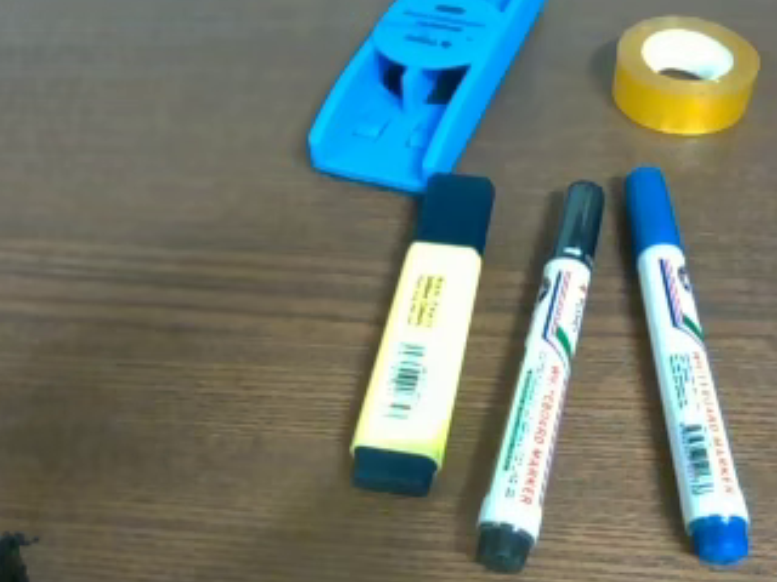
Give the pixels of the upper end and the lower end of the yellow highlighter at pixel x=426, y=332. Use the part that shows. x=465, y=173 and x=387, y=493
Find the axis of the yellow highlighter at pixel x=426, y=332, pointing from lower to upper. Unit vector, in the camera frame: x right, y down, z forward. x=0.22, y=-0.77, z=0.60
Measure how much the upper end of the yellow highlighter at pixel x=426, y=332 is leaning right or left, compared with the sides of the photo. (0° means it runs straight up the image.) Right by 14 deg
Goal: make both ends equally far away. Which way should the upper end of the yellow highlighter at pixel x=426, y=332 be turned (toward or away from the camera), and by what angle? Turn it toward the camera by 36 deg
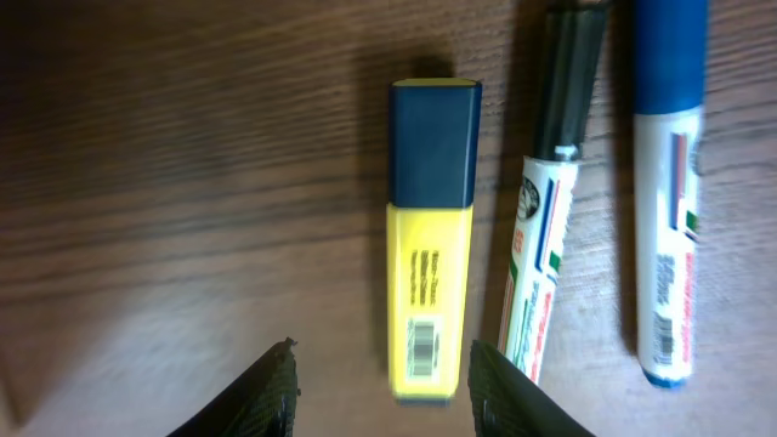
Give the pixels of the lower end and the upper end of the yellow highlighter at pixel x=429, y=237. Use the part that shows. x=422, y=402 and x=435, y=79
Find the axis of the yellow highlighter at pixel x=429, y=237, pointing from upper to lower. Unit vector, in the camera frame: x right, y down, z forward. x=0.01, y=0.91, z=0.42
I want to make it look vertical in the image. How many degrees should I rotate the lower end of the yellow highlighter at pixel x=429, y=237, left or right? Turn it right by 2 deg
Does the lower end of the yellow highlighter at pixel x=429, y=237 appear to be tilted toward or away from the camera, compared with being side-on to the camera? Away
